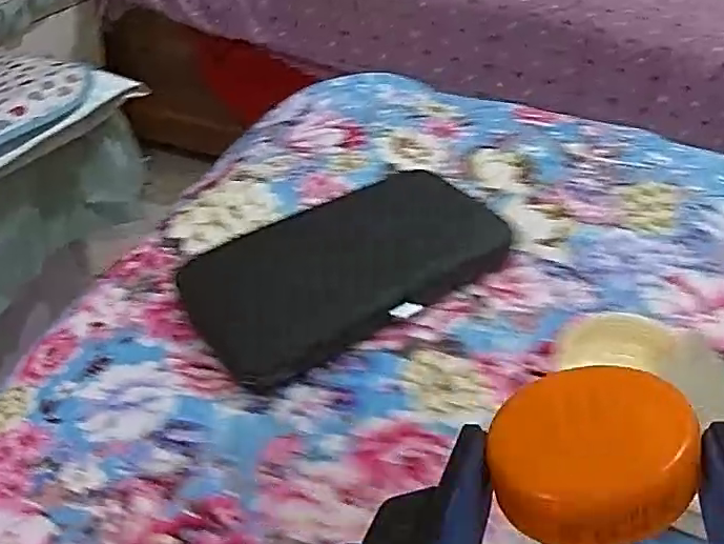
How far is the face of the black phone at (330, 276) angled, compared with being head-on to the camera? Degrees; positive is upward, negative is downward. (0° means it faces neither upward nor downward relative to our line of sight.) 49
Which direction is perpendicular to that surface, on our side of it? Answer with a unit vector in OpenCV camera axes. (0.02, -0.76, -0.65)
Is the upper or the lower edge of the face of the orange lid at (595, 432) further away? The upper edge
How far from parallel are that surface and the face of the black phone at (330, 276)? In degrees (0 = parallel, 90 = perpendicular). 16 deg
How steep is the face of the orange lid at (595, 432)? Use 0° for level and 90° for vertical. 13 deg
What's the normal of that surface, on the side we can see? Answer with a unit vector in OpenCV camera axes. (-0.19, -0.85, -0.50)
